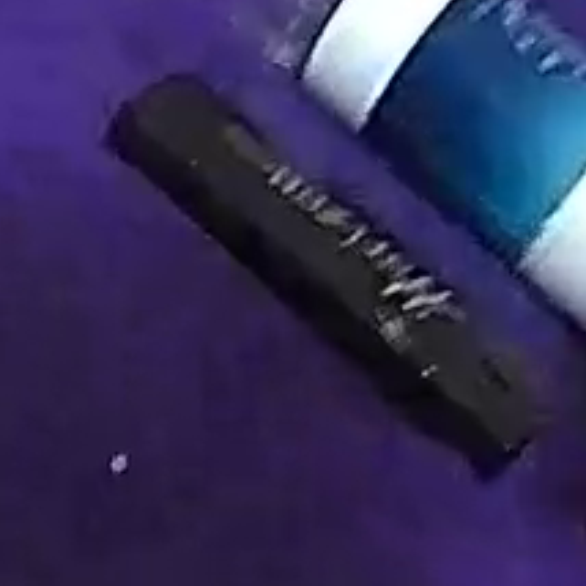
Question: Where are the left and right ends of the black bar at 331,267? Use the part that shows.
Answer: 134,93 and 521,447

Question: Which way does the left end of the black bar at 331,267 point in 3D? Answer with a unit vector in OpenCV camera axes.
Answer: [-0.74, -0.66, 0.16]

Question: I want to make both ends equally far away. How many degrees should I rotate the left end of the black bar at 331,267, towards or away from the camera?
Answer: Turn it towards the camera by 9 deg.

